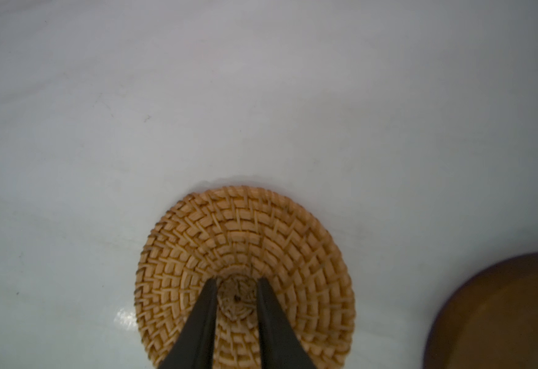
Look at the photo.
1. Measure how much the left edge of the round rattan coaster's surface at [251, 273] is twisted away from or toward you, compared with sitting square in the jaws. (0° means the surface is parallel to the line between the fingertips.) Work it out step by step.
Normal (right, down, forward): (0.03, 0.03, -1.00)
Line between the fingertips: (0.99, 0.01, 0.15)
Result: 7 deg away from me
